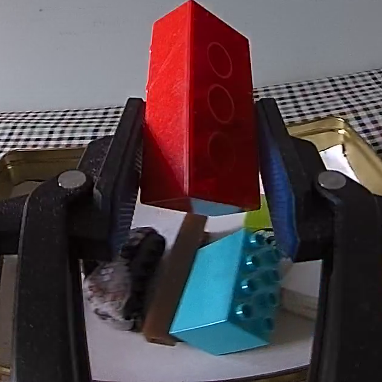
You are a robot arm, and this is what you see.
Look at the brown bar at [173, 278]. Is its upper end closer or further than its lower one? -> further
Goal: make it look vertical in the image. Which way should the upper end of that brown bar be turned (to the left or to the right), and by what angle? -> turn it 21° left
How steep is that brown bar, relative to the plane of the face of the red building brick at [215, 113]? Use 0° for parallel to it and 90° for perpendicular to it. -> 14°
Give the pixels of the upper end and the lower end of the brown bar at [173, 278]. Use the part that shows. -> [197, 213] and [148, 341]
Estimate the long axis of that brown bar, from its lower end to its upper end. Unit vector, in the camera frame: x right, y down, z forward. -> x=0.27, y=-0.72, z=0.63
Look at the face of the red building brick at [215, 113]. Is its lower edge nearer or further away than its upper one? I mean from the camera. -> nearer
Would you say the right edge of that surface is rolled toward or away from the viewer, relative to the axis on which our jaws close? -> away
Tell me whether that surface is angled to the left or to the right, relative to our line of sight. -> right
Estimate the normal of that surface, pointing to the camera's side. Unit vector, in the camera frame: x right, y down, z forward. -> x=0.61, y=-0.13, z=-0.78
